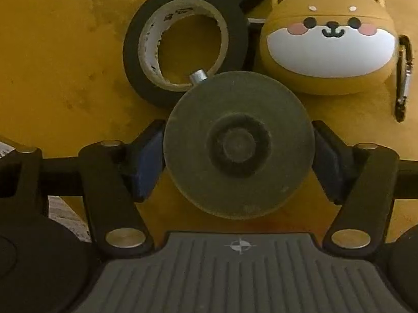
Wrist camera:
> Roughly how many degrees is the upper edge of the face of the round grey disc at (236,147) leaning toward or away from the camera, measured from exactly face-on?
Toward the camera by 7 degrees.
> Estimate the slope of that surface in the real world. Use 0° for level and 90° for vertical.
19 degrees.
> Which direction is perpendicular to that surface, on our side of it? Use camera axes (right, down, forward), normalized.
x=-0.19, y=0.14, z=-0.97
